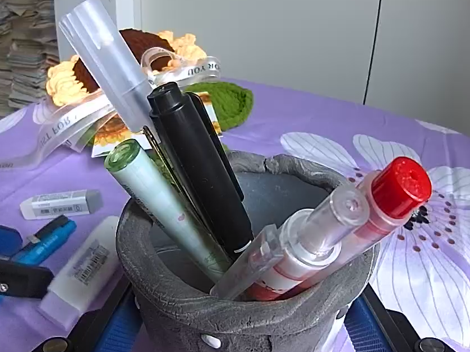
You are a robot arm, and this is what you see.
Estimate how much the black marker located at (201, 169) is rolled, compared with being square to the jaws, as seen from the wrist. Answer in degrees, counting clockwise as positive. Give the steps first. Ends: lower (242, 253); upper (162, 85)
Axis, upper to lower (right, down, forward): [0.38, 0.85, 0.37]
Fingers: [0.02, -0.22, 0.97]
Result: -22
